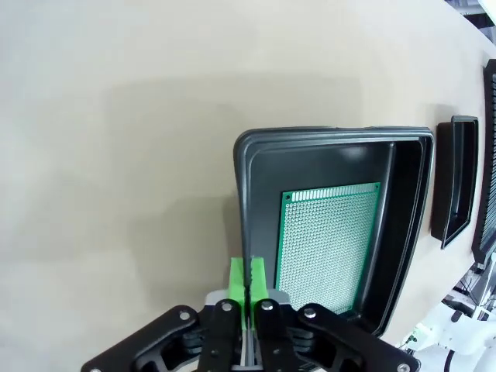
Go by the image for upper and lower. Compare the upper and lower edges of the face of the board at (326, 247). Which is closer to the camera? upper
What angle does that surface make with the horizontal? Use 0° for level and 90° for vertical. 12 degrees
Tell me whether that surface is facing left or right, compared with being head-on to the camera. right
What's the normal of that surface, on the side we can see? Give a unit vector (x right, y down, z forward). (0.30, 0.32, -0.90)
